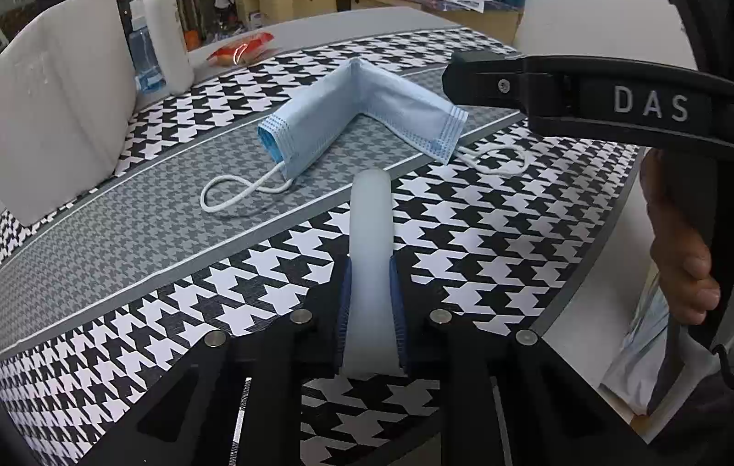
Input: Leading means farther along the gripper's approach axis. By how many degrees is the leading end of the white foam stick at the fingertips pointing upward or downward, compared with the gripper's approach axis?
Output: 30 degrees up.
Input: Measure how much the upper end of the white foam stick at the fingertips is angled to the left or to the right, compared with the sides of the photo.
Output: 0 degrees.
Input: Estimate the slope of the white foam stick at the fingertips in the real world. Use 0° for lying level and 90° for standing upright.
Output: 3 degrees.
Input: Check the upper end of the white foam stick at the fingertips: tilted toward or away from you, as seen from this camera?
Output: Away.
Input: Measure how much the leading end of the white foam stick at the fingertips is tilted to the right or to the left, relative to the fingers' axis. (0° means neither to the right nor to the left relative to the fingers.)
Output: 0 degrees.
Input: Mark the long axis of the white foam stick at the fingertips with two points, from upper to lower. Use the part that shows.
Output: x=370, y=169 and x=371, y=375
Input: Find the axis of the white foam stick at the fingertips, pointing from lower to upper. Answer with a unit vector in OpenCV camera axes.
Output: x=0.00, y=-0.81, z=0.58
